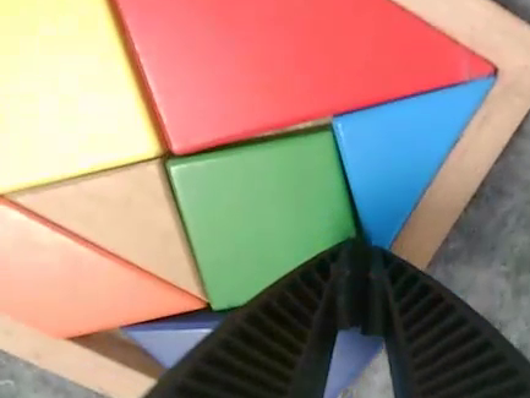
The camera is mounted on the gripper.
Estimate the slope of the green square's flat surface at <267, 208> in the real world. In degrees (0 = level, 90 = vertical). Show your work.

Normal (right, down, forward): x=-0.17, y=0.33, z=-0.93
Up: x=-0.18, y=0.33, z=-0.93
Result: 1°

